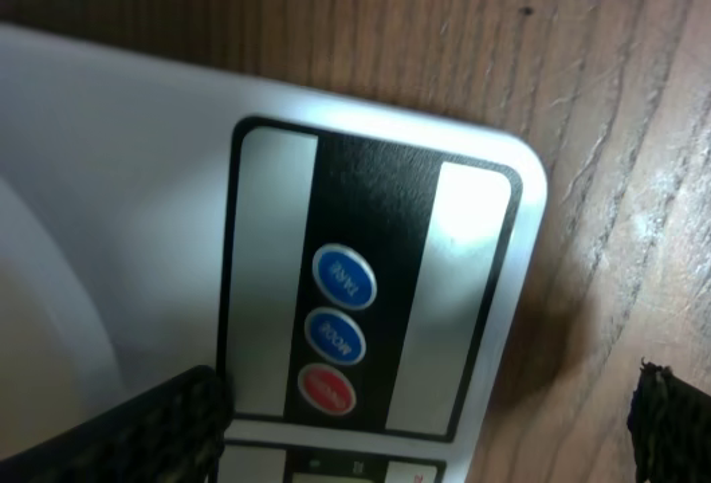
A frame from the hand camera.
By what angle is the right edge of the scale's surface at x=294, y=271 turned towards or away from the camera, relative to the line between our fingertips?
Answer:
4 degrees away
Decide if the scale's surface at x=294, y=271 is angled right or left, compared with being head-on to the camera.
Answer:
left
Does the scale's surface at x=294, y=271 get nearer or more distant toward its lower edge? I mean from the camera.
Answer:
more distant
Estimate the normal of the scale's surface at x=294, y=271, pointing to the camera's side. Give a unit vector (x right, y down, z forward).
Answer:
[-0.09, 0.31, -0.95]
